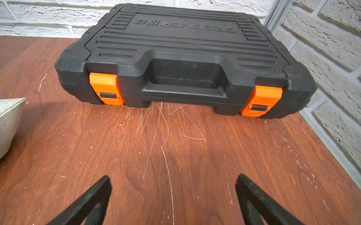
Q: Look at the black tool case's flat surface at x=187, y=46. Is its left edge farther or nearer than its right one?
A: Nearer
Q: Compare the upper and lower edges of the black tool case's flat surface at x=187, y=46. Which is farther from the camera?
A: The upper edge
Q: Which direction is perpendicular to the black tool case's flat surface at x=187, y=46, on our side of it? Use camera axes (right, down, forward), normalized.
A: [0.09, -0.61, -0.78]
